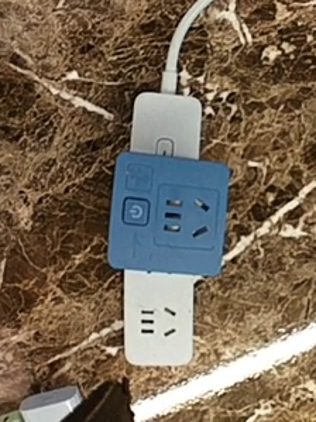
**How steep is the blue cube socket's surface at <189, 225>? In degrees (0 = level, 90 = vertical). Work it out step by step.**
Normal (right, down, forward): (0.06, 0.03, -1.00)
Up: (0.06, 0.02, -1.00)
Result: 1°

